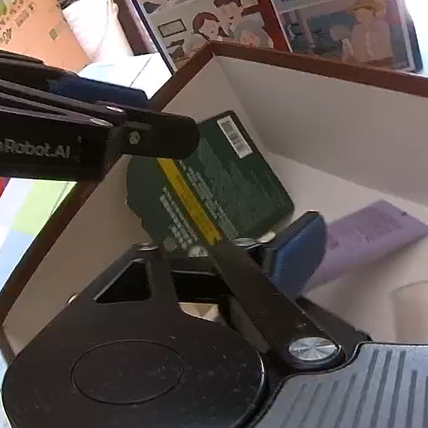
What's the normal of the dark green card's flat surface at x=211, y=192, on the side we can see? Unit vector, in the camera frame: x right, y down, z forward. [0.36, -0.32, -0.88]
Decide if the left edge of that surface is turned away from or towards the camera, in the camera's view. Towards.
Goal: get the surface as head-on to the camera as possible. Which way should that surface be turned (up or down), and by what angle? Turn it down by 22 deg.
